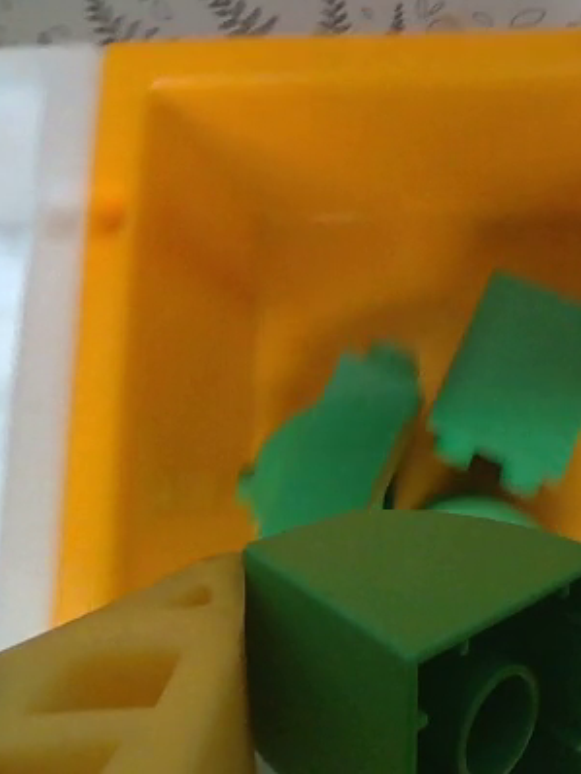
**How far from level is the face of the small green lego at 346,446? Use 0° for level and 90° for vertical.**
18°

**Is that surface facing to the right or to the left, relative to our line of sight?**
left

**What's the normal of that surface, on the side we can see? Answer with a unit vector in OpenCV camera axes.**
[-0.52, -0.10, -0.85]

